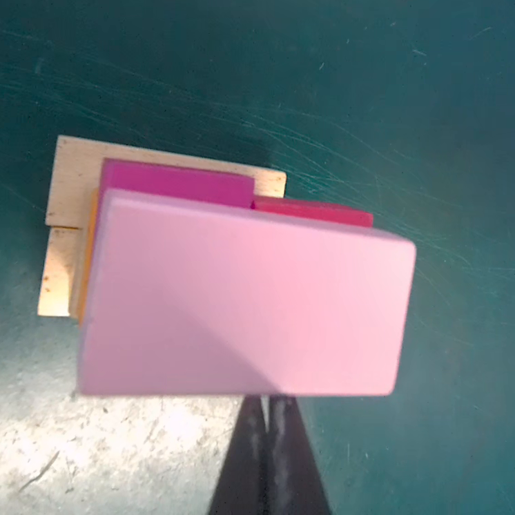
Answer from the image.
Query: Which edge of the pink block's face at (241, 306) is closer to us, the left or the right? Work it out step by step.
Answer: Normal (right, down, forward): x=0.37, y=0.19, z=-0.91
Result: The left edge
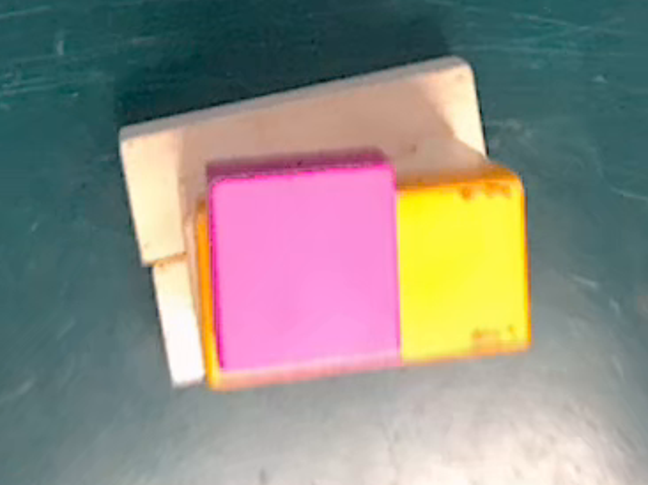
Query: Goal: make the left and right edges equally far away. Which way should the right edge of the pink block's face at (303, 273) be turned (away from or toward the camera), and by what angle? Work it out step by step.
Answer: Normal (right, down, forward): x=0.08, y=0.09, z=-0.99
Result: Turn it toward the camera by 4°
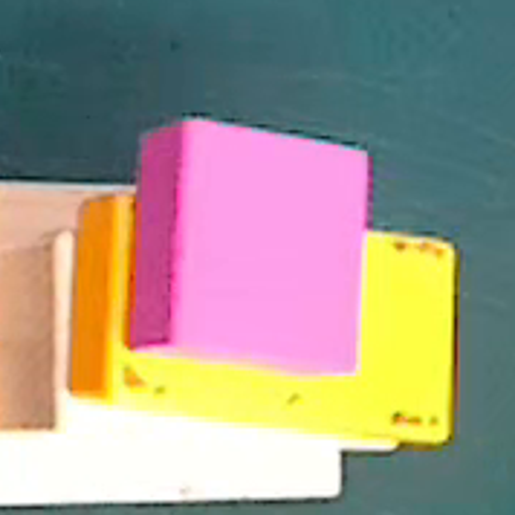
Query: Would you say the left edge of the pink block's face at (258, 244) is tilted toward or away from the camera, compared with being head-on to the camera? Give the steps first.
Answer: Normal (right, down, forward): x=0.51, y=-0.20, z=-0.84
Result: Toward the camera
